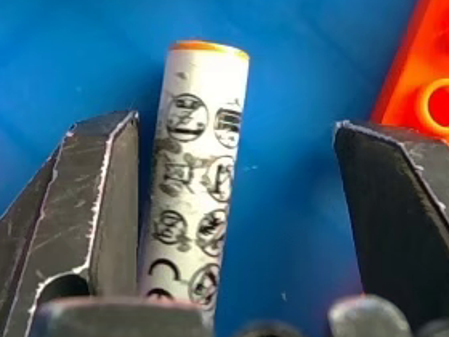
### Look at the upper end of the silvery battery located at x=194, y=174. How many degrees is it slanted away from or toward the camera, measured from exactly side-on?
2 degrees toward

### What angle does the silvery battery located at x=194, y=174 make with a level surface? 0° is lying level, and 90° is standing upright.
2 degrees

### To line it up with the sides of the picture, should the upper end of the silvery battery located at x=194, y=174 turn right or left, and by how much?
Turn it 8 degrees left

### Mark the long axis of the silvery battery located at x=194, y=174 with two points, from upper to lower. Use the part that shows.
x=212, y=43 and x=175, y=310

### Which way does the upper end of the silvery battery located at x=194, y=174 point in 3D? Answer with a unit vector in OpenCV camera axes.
x=0.14, y=-0.99, z=-0.02

